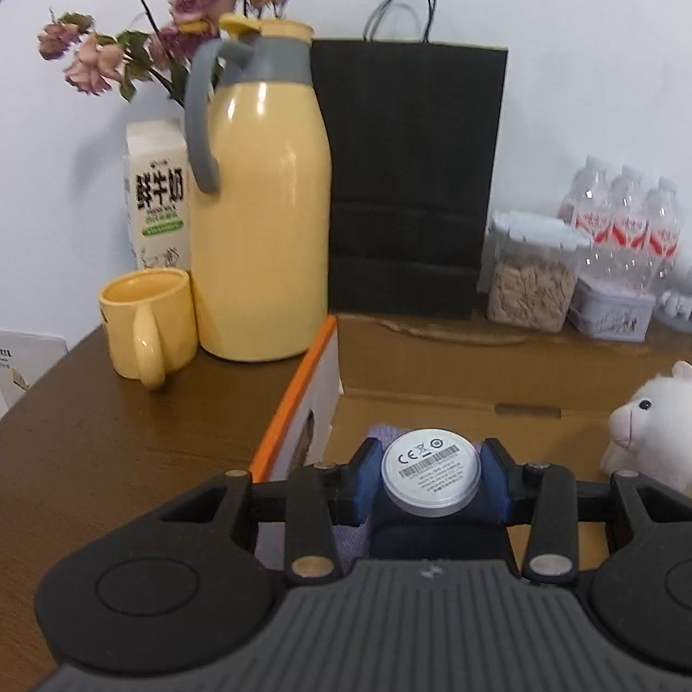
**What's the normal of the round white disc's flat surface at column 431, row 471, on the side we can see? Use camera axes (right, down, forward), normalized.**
[-0.15, -0.80, -0.58]

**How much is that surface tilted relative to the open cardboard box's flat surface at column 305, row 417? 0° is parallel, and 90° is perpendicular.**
85°

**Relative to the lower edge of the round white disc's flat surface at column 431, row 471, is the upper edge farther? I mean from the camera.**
Yes

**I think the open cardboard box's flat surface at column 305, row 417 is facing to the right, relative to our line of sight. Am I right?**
Yes

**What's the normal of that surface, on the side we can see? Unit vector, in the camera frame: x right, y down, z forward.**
[0.98, 0.05, -0.18]

